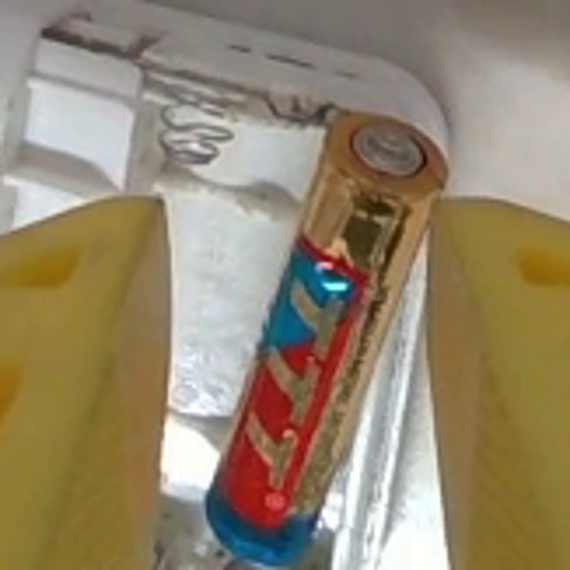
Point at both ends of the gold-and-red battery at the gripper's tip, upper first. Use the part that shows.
column 401, row 121 and column 246, row 559

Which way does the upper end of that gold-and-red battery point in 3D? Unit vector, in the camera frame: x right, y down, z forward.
[0.32, -0.86, -0.40]

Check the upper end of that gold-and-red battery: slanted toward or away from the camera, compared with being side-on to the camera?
Toward

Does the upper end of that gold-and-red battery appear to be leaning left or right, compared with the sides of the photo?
Right

